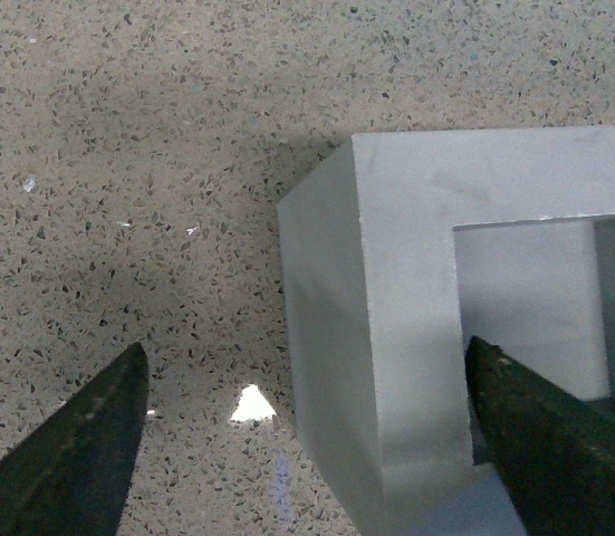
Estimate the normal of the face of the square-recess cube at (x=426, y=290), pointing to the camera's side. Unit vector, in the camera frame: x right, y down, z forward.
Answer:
(0.27, -0.06, -0.96)
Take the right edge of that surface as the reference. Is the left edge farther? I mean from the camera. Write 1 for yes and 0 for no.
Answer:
0
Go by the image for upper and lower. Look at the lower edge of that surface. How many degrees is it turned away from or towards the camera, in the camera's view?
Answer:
1° towards
